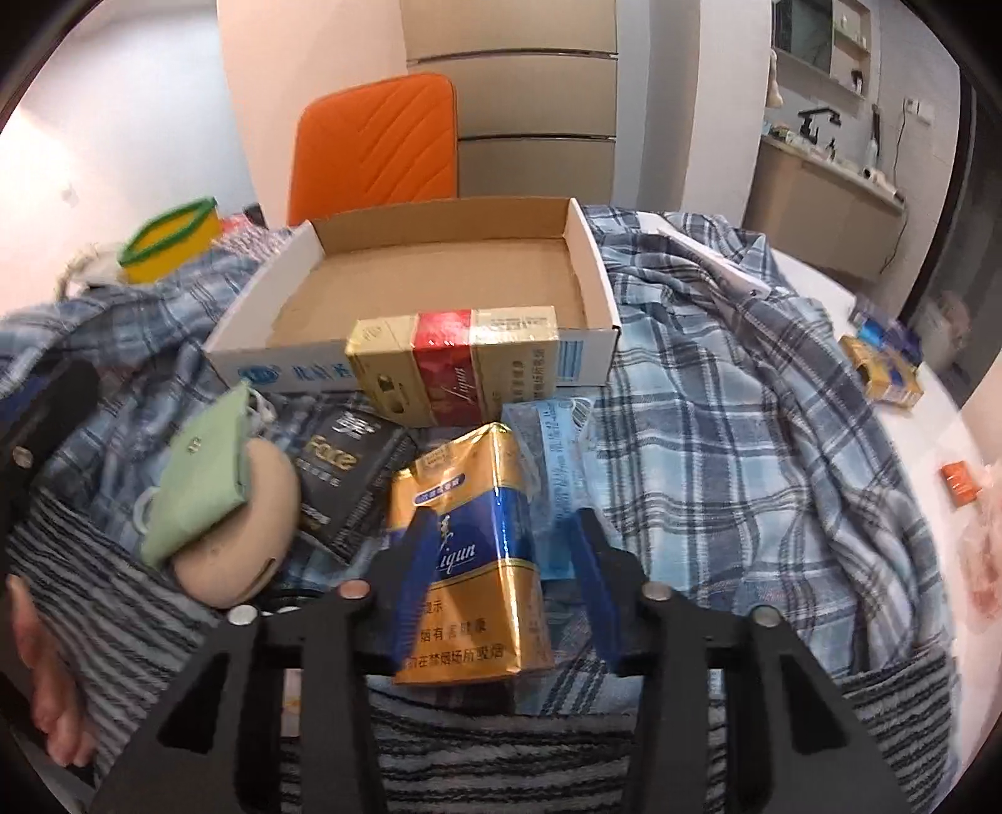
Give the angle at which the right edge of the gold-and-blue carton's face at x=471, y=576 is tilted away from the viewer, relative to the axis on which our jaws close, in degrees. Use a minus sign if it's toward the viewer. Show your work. Normal (right, down, forward): x=-0.51, y=-0.50, z=-0.70
Line between the fingertips: x=1.00, y=0.00, z=0.01
Result: -31
